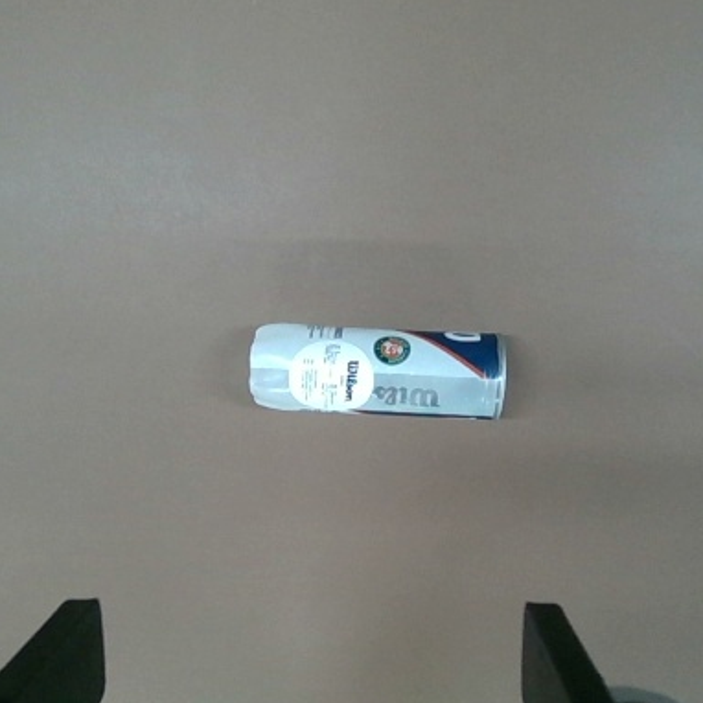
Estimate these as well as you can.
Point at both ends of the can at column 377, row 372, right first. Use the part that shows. column 505, row 382 and column 250, row 362
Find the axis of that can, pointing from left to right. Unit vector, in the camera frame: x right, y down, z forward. (1.00, 0.07, -0.05)
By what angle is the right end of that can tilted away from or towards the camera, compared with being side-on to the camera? Towards by 1 deg
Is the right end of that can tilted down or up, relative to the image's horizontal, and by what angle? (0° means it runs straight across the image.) Down by 4 deg
